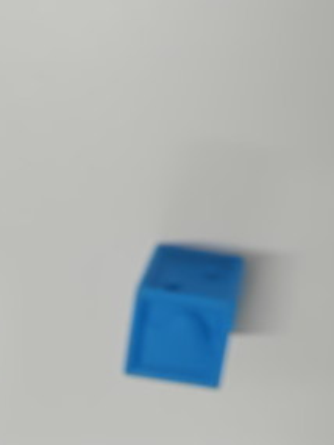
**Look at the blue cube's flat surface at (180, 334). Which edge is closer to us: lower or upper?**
The upper edge.

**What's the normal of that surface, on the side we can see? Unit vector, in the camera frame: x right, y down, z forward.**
(-0.17, 0.55, -0.82)

